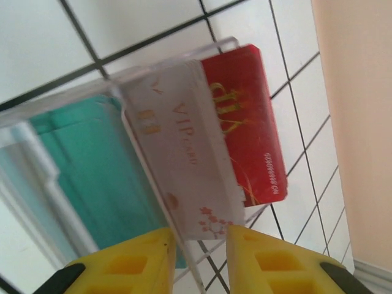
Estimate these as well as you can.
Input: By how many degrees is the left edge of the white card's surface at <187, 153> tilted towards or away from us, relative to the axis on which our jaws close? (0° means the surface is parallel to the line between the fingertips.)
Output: 5 deg towards
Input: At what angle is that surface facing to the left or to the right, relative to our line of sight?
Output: 3 deg right
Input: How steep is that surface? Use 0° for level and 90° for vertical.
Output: 40 deg
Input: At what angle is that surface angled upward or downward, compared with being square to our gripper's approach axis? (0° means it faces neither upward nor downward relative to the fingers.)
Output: 6 deg up
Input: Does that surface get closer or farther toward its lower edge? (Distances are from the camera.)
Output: farther
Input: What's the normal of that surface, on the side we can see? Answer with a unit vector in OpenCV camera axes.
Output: [0.08, 0.34, -0.94]
